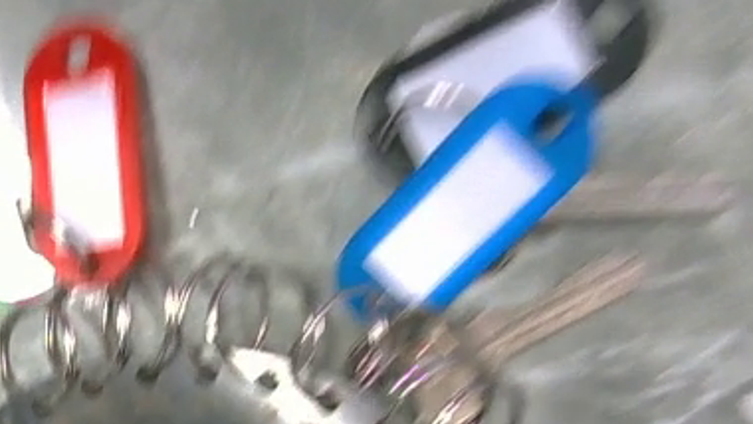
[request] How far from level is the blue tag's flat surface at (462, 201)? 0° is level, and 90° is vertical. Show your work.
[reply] Normal (right, down, forward): [0.11, 0.22, -0.97]
Up: [0.10, -0.07, -0.99]
Result: 17 degrees
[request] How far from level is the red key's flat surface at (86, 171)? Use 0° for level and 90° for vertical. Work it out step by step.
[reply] Normal (right, down, forward): [0.05, -0.19, -0.98]
Up: [0.10, -0.07, -0.99]
Result: 8 degrees
